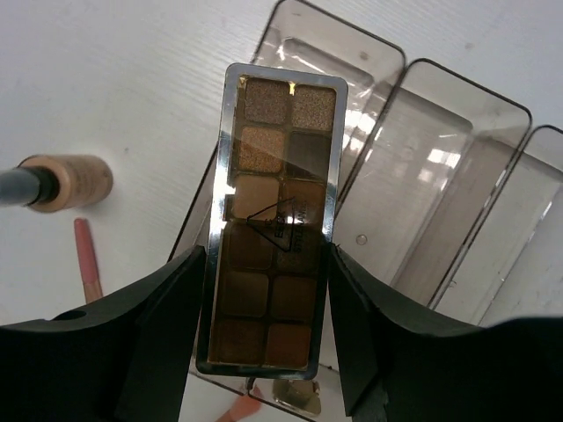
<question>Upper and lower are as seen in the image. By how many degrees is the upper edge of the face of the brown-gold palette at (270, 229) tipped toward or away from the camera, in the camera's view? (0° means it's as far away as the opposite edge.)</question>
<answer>toward the camera by 3 degrees</answer>
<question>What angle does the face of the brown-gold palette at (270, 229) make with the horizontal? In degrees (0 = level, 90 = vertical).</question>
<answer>10 degrees</answer>
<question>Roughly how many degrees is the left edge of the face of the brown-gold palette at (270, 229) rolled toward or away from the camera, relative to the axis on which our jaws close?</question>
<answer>toward the camera by 5 degrees</answer>
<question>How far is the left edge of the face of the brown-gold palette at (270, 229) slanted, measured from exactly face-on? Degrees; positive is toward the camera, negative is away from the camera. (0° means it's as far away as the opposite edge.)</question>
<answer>3</answer>
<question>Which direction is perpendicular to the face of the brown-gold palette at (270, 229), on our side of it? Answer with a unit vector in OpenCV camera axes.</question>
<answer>x=0.08, y=0.00, z=-1.00</answer>
